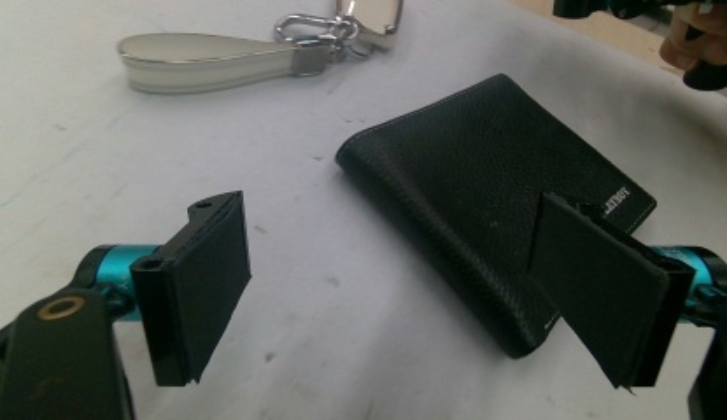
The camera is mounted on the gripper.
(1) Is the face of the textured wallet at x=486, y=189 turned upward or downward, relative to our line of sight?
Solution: Upward
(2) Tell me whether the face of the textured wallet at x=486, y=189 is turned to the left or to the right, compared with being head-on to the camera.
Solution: To the right
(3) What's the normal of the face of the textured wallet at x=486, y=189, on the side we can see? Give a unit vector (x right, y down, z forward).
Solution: [0.24, -0.53, -0.81]
